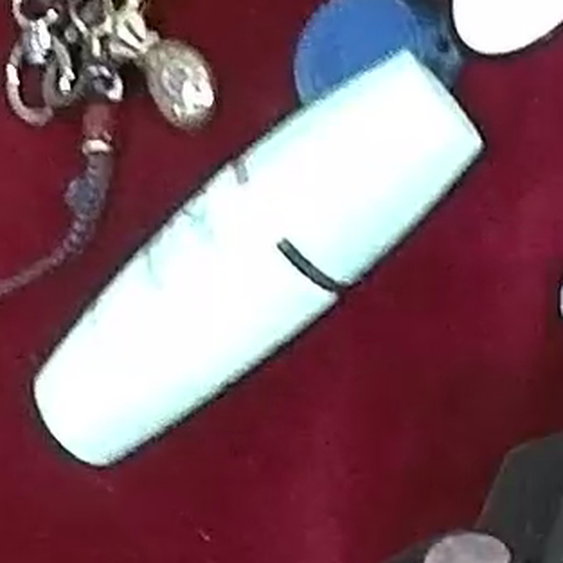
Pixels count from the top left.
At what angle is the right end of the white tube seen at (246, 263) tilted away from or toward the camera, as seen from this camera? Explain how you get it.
Ends: right (445, 86); left (57, 445)
Axis, left to right (right, down, forward): [0.72, -0.63, -0.31]
Result: Toward the camera by 20 degrees.
